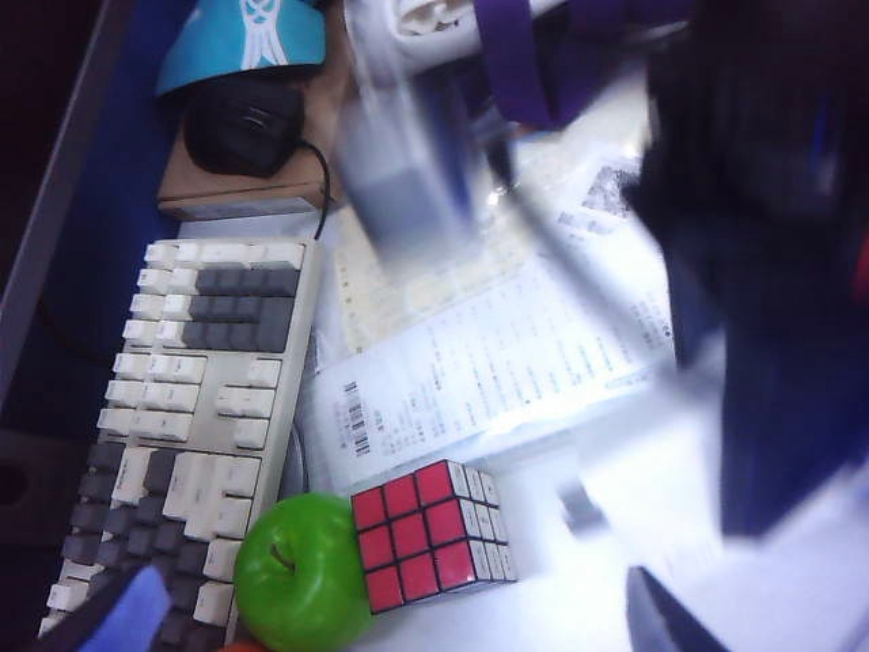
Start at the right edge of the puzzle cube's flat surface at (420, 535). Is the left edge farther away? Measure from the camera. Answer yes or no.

Yes

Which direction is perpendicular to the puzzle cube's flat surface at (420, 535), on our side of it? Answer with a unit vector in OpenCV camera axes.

(-0.44, -0.34, -0.83)

